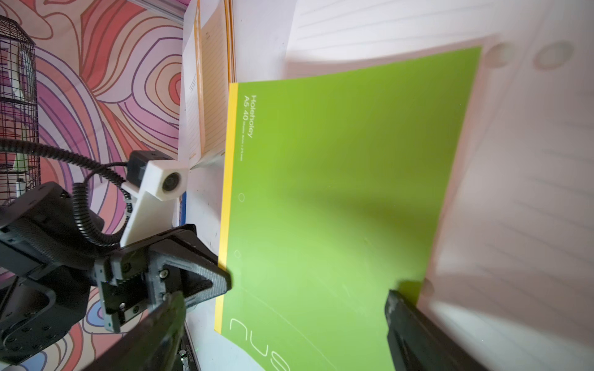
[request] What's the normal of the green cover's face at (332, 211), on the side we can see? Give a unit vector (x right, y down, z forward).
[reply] x=-0.58, y=0.06, z=-0.81
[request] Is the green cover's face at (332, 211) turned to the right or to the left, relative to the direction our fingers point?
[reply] To the left.
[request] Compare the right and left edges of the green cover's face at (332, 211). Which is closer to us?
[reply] The right edge.
